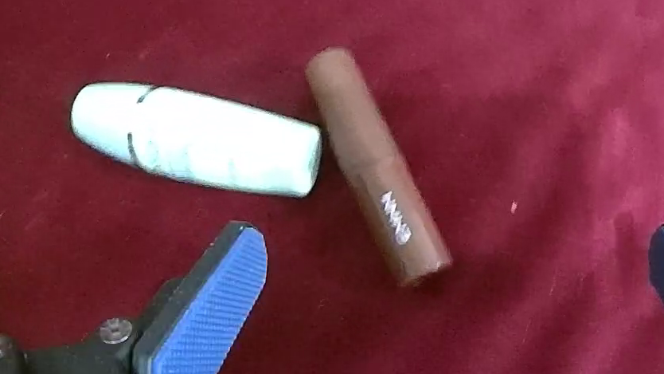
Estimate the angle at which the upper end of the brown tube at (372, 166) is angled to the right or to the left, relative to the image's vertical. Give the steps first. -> Ends: upper (323, 51); lower (427, 278)
Result: 25° to the left.
